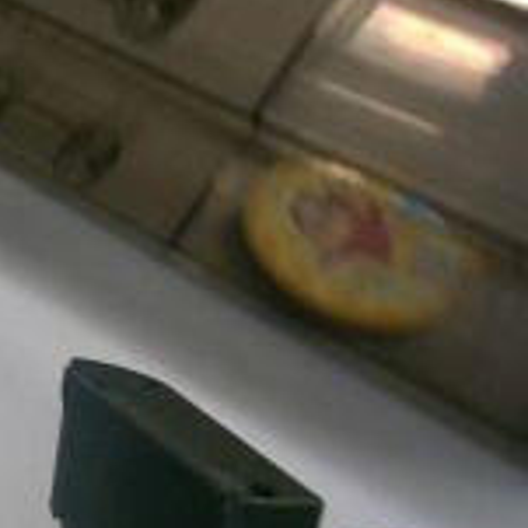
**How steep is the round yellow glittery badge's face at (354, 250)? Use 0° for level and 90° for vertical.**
86 degrees

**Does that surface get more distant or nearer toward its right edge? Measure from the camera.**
nearer

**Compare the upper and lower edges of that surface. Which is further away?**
the lower edge

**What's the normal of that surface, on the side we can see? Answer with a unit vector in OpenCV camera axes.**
x=-0.27, y=0.54, z=-0.80

